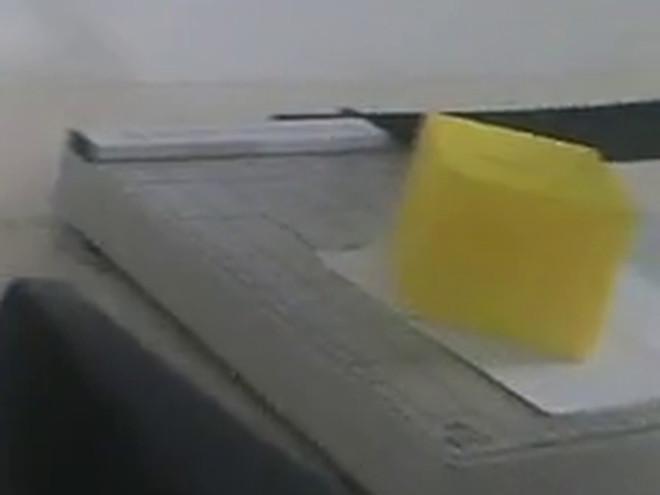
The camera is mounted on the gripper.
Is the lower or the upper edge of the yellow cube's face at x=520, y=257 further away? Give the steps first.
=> Normal (right, down, forward): x=0.05, y=0.44, z=-0.90
Result: lower
